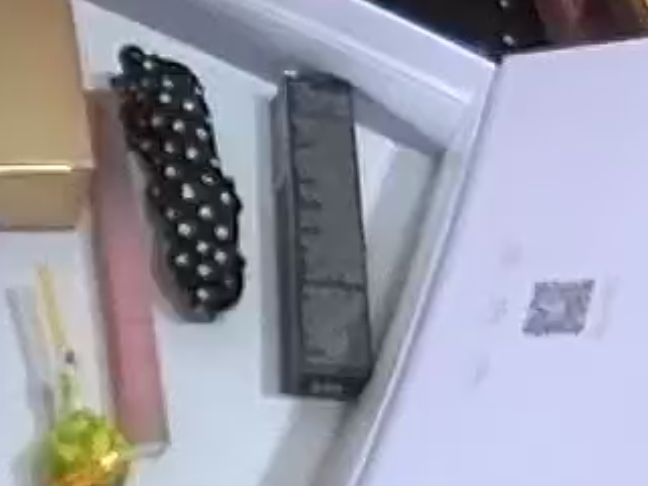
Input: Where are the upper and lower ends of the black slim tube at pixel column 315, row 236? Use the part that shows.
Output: column 304, row 70 and column 320, row 402
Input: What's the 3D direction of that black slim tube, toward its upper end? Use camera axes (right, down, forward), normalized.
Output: x=-0.04, y=-0.85, z=0.52
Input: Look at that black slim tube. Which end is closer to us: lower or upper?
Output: The lower end
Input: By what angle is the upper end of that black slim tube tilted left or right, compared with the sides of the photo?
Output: Left by 3°
